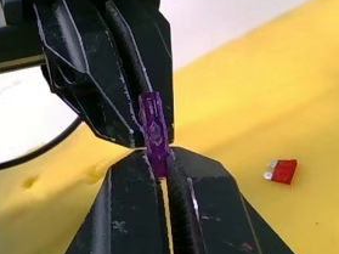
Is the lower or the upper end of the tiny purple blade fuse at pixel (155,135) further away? upper
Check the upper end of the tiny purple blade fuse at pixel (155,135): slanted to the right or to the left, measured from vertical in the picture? left
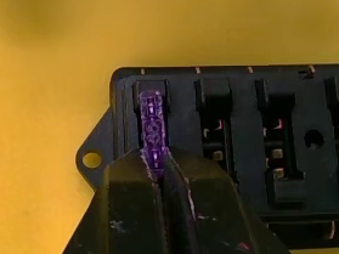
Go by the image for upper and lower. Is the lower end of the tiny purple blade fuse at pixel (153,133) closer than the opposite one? yep
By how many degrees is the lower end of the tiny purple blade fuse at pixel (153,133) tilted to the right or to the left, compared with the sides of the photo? right by 4°
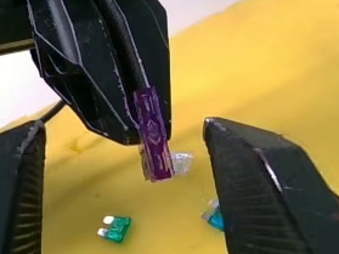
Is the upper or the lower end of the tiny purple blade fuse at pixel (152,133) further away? upper
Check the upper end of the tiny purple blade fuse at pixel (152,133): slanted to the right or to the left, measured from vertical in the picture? left
